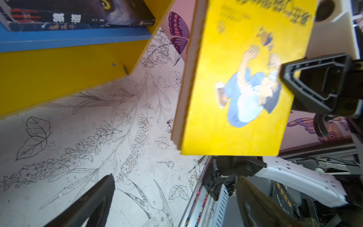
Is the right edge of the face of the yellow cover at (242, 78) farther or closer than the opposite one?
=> Farther
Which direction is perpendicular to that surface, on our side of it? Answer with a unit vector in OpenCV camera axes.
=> [0.34, 0.19, -0.92]
